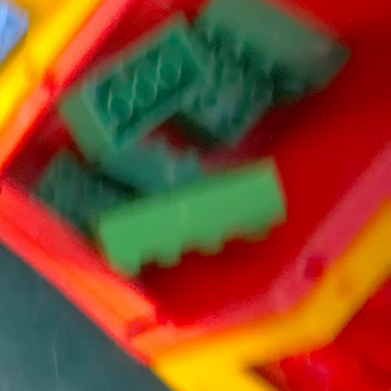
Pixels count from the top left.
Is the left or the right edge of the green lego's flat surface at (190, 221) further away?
the right edge

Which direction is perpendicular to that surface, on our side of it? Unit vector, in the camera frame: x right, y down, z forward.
x=0.47, y=0.06, z=-0.88

